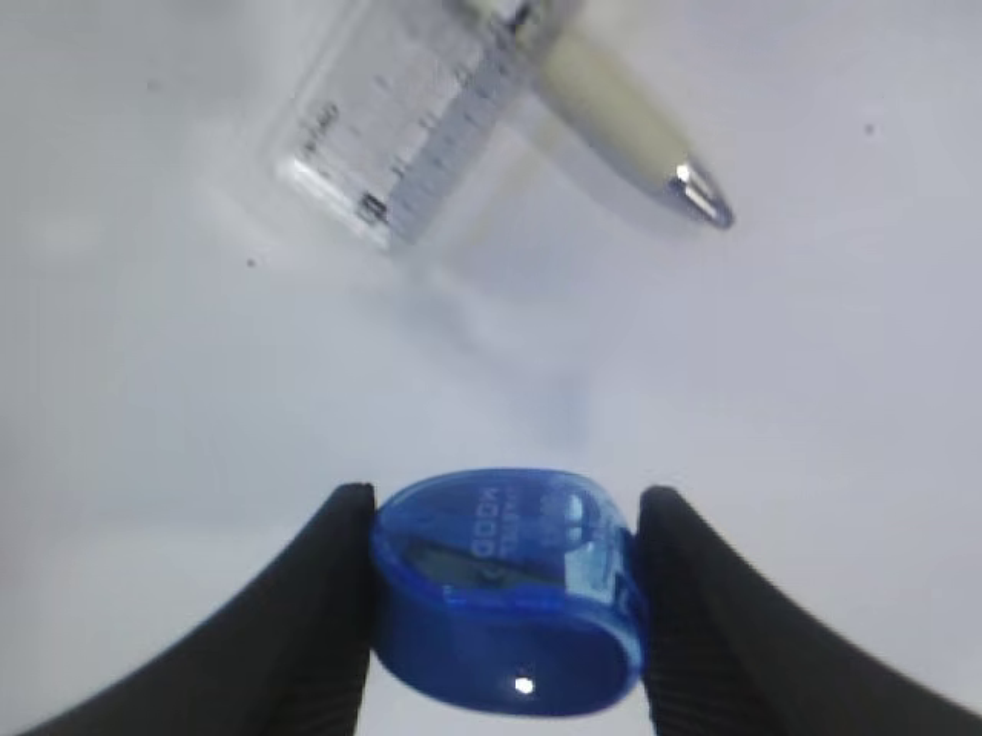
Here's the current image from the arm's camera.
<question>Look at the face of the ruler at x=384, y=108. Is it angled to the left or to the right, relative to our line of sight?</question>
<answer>Left</answer>
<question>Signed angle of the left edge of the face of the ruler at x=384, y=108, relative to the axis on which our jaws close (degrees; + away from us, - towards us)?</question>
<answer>15</answer>
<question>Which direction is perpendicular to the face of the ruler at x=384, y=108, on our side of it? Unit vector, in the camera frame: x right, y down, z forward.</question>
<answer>(-0.27, 0.29, -0.92)</answer>
